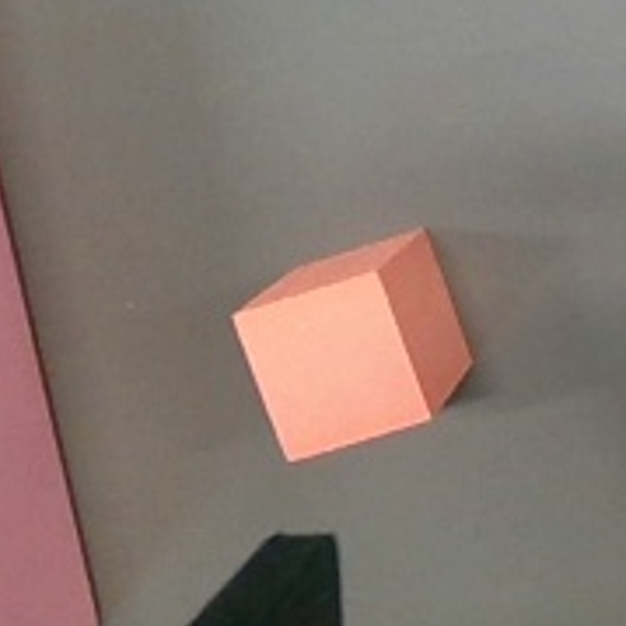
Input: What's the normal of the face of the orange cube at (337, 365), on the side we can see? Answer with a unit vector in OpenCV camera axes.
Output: [-0.31, 0.30, -0.90]
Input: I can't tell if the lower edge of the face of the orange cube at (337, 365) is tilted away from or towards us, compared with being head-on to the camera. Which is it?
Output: Away
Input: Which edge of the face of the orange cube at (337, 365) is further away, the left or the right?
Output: Left
